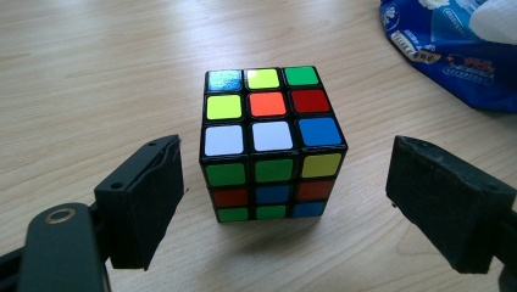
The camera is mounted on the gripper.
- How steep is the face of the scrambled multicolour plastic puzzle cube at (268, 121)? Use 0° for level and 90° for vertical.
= 2°
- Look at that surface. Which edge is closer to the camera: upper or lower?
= lower
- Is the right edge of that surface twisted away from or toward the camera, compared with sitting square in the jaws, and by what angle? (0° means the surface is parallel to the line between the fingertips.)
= 0°
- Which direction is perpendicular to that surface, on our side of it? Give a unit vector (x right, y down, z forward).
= (0.00, -0.62, -0.79)
